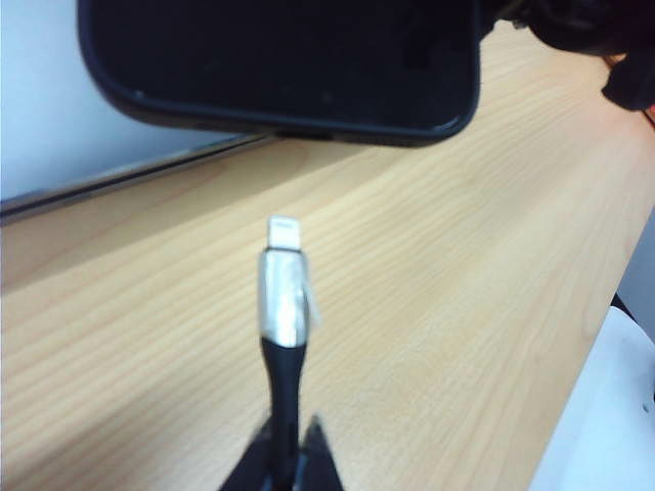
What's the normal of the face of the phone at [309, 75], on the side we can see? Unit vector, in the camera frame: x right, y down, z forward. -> [0.32, -0.07, -0.95]
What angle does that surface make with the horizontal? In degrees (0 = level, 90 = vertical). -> 28°.
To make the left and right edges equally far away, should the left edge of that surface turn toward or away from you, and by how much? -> Turn it 18° away from me.
